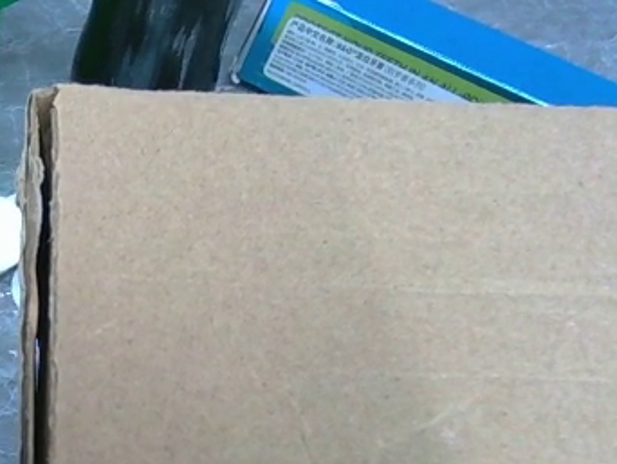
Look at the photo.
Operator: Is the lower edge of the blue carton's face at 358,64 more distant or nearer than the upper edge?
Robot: More distant.
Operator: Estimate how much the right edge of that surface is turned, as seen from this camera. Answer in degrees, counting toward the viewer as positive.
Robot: 10
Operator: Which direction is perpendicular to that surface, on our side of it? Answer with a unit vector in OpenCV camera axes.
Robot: (-0.20, 0.60, -0.77)
